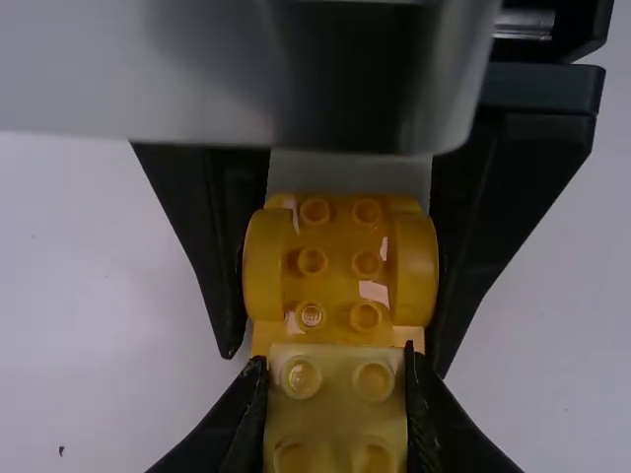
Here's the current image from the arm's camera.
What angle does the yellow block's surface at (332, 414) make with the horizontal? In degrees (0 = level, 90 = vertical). 3 degrees
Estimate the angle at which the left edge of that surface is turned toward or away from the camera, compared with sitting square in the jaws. 0 degrees
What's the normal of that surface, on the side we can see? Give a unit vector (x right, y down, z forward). (-0.02, -0.31, -0.95)
